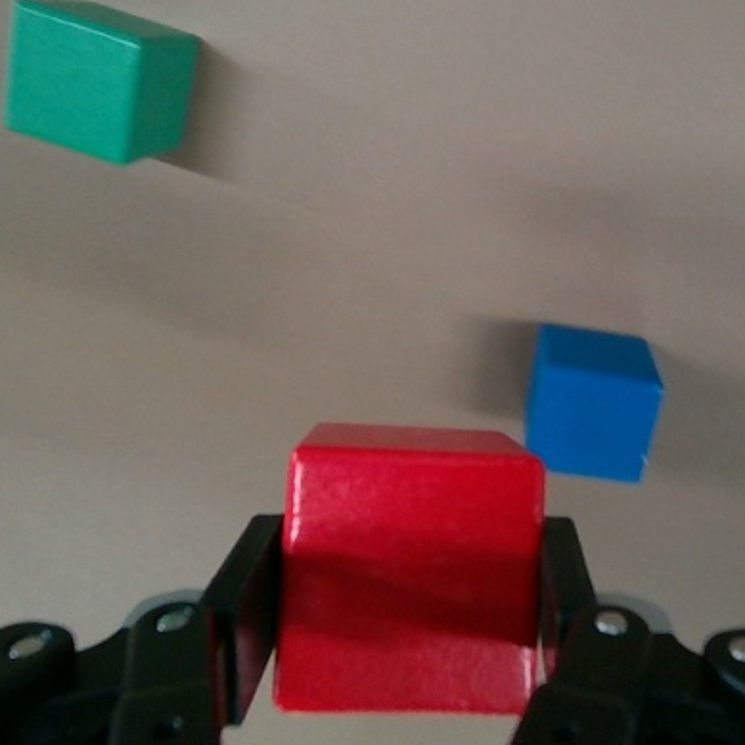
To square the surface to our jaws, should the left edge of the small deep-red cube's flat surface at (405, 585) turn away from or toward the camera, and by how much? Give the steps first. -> Normal (right, down, forward): x=-0.08, y=0.06, z=-0.99
Line between the fingertips: x=0.99, y=-0.01, z=-0.12
Result: Turn it 2 deg away from the camera
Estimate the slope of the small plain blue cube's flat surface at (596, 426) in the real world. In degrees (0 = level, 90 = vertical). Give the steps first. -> Normal (right, down, forward): x=-0.21, y=0.42, z=-0.88
Up: x=-0.19, y=0.43, z=-0.88
Result: 1 deg
